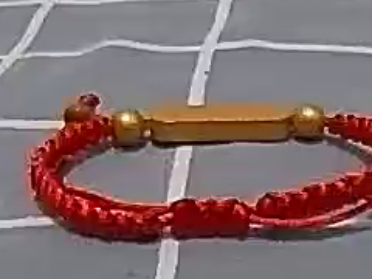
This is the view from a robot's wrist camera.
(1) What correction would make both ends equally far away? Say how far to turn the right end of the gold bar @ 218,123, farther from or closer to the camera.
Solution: Turn it 2 deg farther from the camera
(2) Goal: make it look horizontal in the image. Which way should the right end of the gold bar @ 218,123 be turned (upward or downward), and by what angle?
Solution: Turn it 2 deg downward
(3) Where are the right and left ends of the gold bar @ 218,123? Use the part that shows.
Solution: 293,122 and 142,127
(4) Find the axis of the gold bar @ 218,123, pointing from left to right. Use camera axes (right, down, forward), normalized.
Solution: [1.00, -0.04, -0.07]
